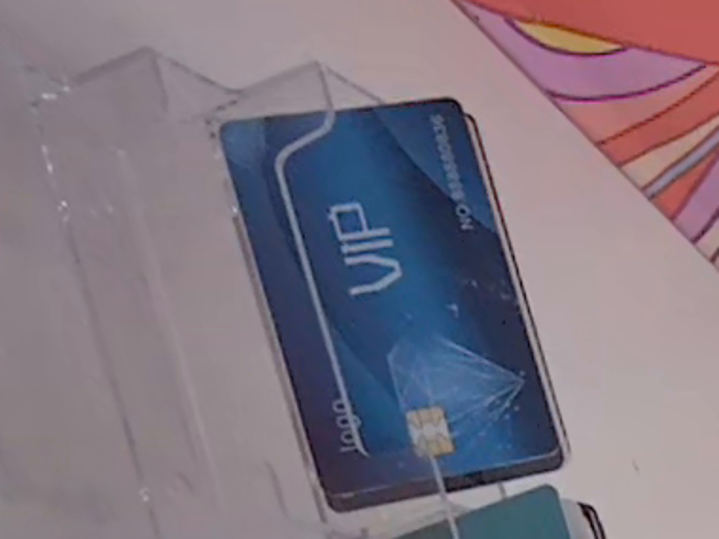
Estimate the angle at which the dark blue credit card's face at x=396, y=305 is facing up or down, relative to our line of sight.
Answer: Up by 27 degrees.
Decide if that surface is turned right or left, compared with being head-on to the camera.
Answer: Left.
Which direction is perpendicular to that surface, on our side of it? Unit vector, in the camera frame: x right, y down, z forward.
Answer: [-0.18, -0.46, -0.87]
